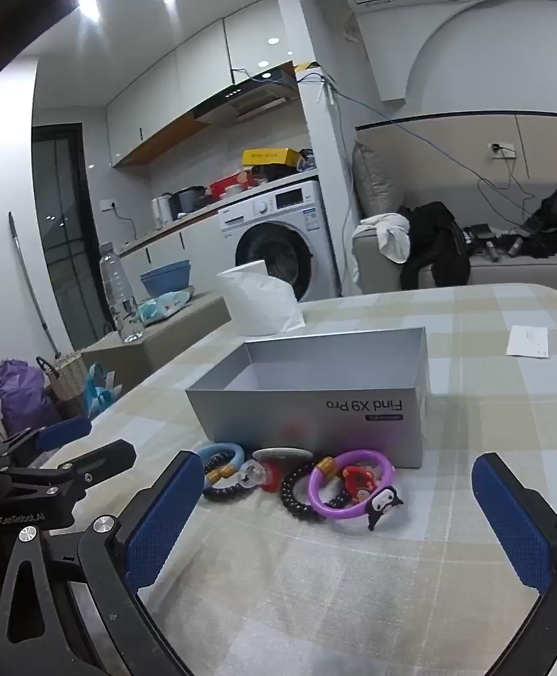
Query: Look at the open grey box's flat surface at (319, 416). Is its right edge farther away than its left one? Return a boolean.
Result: false
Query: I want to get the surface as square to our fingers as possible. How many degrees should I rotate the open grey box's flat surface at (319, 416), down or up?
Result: turn it up by 14 deg
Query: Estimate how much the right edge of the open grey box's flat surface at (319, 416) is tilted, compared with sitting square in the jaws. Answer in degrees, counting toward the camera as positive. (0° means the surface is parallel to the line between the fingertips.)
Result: 18
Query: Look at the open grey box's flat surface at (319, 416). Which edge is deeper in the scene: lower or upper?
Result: the lower edge
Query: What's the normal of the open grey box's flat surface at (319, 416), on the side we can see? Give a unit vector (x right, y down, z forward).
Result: [-0.46, 0.40, -0.80]
